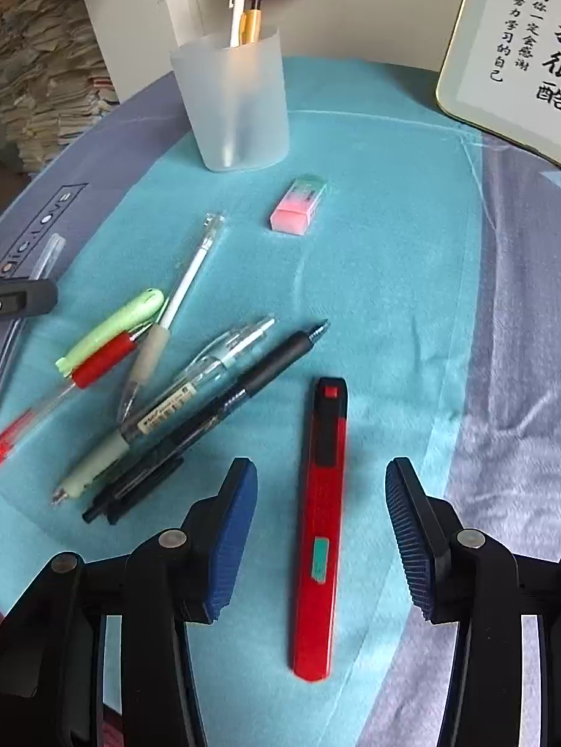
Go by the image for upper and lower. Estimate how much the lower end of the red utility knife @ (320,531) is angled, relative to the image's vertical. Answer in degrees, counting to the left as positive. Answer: 4
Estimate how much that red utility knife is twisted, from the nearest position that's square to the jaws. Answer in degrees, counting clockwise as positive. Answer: 5
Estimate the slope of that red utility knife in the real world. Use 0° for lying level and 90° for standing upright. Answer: 3 degrees
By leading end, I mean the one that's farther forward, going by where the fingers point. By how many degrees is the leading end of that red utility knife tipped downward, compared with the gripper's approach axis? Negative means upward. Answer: -52
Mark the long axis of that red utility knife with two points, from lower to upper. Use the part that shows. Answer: (309,682) and (330,377)
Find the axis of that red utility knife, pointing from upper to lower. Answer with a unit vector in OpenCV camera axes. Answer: x=-0.11, y=0.92, z=-0.37
